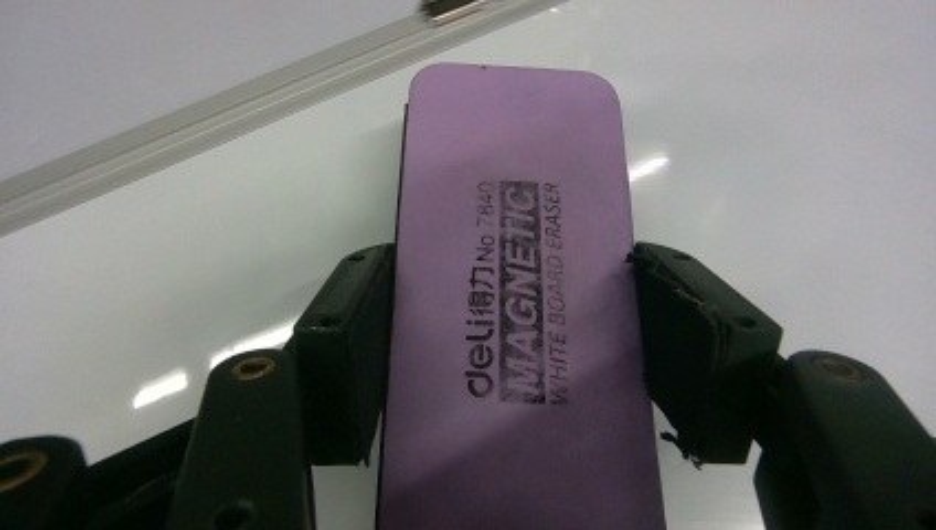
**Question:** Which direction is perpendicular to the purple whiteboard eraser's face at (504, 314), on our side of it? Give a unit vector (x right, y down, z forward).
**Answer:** x=0.05, y=-0.35, z=-0.94

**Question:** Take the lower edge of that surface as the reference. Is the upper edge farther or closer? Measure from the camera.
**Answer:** Farther

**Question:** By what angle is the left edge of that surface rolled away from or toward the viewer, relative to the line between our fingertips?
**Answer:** Toward by 3°

